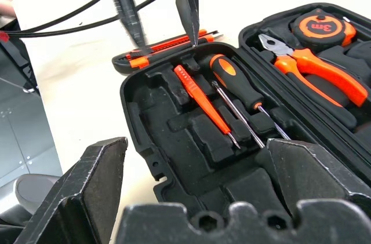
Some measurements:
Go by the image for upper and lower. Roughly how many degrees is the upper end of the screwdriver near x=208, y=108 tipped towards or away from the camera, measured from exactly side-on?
35° away
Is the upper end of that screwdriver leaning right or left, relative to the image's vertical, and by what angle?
38° left
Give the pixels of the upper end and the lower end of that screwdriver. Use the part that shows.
x=175, y=67 and x=240, y=148
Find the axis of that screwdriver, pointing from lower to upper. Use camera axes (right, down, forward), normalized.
x=-0.47, y=-0.68, z=0.56
